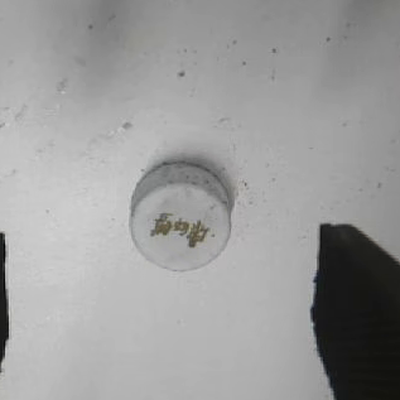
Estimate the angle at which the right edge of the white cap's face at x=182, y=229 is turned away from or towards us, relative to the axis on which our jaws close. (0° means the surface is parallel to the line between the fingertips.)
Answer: towards us by 7°
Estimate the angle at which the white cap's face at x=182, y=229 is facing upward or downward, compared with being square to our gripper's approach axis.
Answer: downward by 1°
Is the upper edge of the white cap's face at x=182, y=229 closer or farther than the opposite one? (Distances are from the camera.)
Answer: closer
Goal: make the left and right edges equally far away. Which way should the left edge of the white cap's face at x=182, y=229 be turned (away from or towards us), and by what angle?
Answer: turn it towards us by 5°
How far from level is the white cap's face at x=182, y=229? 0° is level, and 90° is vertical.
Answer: 3°
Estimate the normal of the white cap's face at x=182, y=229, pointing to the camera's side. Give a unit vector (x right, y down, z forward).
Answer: [-0.05, 0.50, -0.86]
